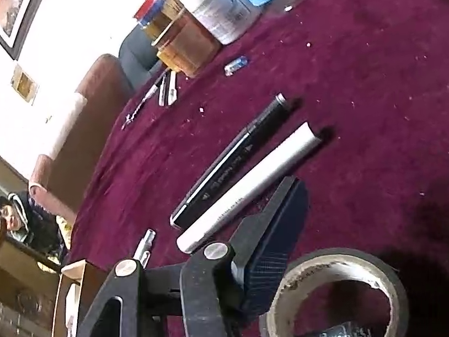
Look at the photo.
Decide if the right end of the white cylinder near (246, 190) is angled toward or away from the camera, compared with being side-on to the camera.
toward
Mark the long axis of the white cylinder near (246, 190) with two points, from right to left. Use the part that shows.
(314, 132) and (179, 249)
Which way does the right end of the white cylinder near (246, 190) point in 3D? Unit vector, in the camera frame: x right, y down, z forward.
(0.64, -0.58, -0.50)
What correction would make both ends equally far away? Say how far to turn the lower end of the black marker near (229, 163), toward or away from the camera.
turn it 23° toward the camera
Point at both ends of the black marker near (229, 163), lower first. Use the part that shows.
(175, 228) and (287, 100)
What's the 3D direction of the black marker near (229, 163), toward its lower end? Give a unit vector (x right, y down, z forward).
(-0.62, 0.68, 0.38)
